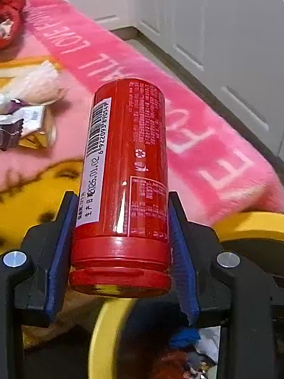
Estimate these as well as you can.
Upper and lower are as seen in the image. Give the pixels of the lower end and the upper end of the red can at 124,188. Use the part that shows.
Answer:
115,297 and 132,78
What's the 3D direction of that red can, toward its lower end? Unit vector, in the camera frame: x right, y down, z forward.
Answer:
[-0.03, 0.89, -0.46]
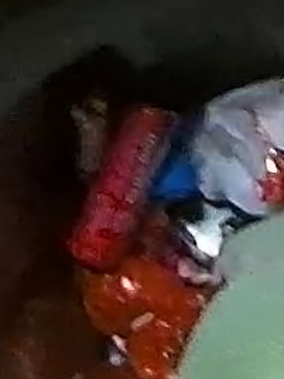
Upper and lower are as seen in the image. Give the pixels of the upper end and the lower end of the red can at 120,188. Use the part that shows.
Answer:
151,107 and 88,267
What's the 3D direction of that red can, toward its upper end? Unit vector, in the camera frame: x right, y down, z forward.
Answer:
[0.32, -0.94, -0.14]
